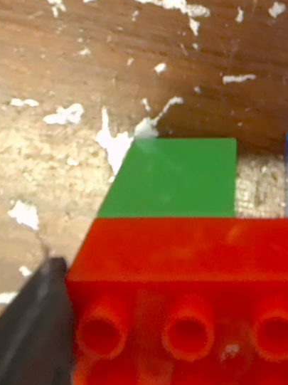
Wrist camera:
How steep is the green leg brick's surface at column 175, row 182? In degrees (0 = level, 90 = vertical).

86 degrees

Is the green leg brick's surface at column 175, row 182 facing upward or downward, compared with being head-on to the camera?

up

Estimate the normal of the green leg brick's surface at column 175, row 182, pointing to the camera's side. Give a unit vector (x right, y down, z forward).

[-0.04, -0.85, -0.53]

